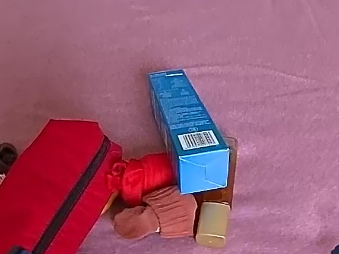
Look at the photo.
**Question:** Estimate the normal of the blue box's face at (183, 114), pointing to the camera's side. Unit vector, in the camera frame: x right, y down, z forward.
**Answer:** [-0.05, -0.83, -0.55]

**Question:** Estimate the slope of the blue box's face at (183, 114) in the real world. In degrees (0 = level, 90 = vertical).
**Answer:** 16°

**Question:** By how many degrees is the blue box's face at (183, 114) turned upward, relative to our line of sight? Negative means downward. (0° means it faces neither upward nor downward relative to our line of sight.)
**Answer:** 58

